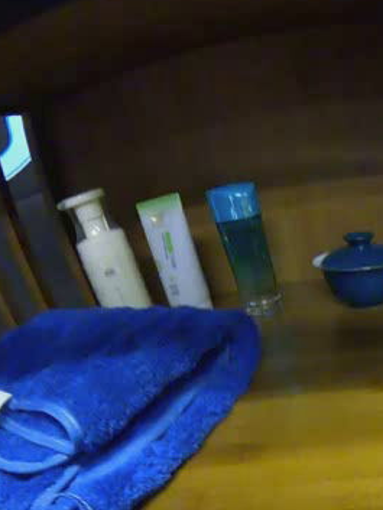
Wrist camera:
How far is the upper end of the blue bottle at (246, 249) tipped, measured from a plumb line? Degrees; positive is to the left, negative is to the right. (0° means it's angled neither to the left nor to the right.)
-1
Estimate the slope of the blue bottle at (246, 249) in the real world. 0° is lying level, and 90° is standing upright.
88°
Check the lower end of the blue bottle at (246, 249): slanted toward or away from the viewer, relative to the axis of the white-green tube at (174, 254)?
Away from the viewer
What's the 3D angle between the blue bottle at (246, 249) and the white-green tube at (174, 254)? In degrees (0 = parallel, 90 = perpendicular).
10°
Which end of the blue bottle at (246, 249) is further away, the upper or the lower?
The lower end
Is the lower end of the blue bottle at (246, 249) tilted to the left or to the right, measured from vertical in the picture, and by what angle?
16° to the right
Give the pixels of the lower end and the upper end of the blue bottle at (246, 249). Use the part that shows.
(266, 317) and (227, 183)
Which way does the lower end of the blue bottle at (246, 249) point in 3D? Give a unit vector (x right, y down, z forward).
x=0.30, y=0.93, z=0.22
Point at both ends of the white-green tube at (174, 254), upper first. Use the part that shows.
(157, 197) and (193, 312)
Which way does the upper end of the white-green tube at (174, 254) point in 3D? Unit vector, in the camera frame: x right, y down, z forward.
x=-0.28, y=-0.96, z=-0.05
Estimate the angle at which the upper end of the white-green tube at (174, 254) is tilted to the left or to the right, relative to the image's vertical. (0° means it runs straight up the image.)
18° to the left
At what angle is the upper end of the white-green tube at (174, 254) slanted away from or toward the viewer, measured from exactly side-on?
2° toward the viewer
